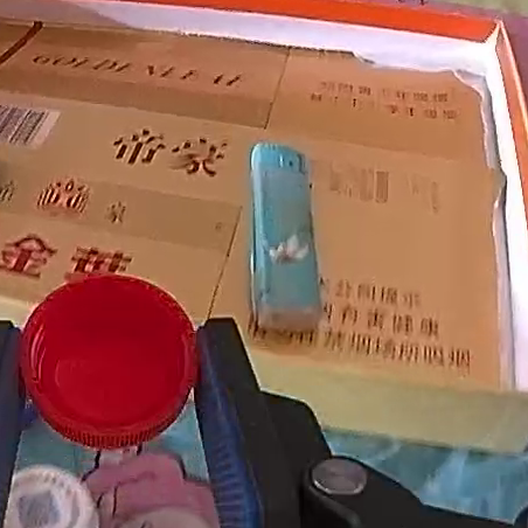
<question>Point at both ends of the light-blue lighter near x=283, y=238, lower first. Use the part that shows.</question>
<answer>x=286, y=334 and x=277, y=142</answer>
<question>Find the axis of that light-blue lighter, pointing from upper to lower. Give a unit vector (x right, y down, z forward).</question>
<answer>x=0.02, y=0.76, z=-0.65</answer>
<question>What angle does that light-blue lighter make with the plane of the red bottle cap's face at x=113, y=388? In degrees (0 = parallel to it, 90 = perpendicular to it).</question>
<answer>12 degrees</answer>
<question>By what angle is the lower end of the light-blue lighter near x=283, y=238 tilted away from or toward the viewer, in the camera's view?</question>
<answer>toward the viewer by 43 degrees</answer>
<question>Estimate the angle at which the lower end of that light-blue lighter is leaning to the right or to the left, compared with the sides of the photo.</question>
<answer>to the right by 3 degrees</answer>
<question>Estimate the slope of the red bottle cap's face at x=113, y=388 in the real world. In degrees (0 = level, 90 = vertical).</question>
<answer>16 degrees</answer>
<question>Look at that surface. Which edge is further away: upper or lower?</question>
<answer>the upper edge</answer>
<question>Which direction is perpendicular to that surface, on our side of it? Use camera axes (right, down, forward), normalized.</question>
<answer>x=0.03, y=-0.47, z=-0.88</answer>
